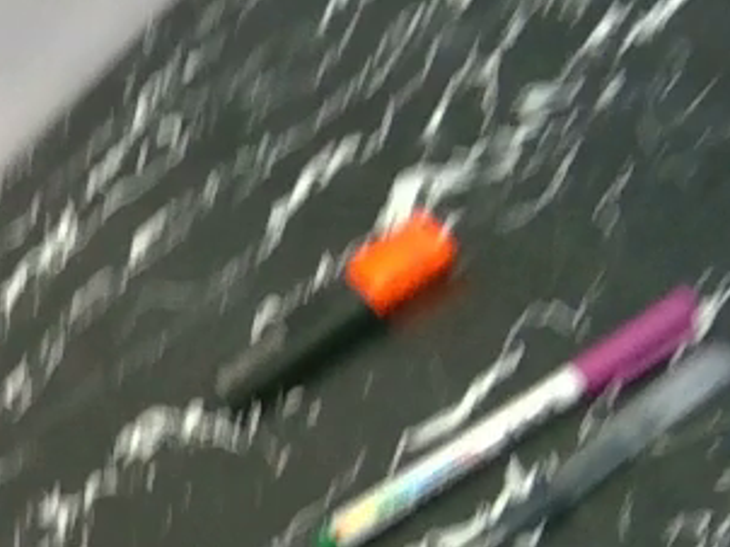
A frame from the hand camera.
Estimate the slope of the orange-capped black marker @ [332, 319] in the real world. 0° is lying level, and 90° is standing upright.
6 degrees
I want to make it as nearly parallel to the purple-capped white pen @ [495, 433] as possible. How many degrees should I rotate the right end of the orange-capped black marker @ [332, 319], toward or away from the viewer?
Turn it 3 degrees away from the viewer
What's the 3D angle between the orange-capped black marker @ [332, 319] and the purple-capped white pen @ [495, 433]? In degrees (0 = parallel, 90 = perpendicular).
4 degrees
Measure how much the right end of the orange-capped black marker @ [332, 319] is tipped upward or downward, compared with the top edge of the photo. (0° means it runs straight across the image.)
37 degrees upward
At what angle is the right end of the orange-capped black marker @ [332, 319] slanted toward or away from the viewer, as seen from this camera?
1 degree away from the viewer
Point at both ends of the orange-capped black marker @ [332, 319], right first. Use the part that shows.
[448, 231] and [224, 400]
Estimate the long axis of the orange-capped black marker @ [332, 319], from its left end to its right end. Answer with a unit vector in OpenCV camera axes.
x=0.78, y=-0.62, z=0.06
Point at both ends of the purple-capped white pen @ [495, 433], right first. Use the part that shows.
[703, 303] and [316, 545]
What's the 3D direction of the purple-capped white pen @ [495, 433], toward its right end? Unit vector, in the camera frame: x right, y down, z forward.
x=0.80, y=-0.59, z=0.11
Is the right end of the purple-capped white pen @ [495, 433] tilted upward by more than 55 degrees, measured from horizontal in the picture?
No
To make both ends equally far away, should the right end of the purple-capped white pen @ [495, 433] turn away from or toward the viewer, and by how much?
Turn it 7 degrees toward the viewer
